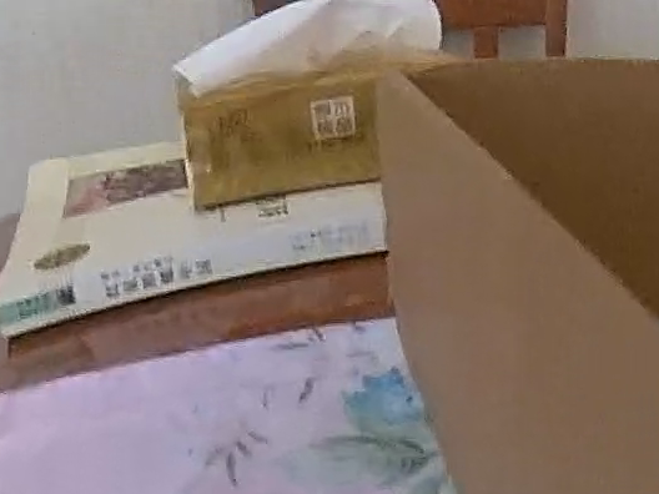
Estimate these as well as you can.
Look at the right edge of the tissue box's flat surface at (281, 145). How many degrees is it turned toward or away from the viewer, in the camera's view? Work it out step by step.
Normal (right, down, forward): (0.16, 0.30, -0.94)
Result: 7 degrees away from the viewer

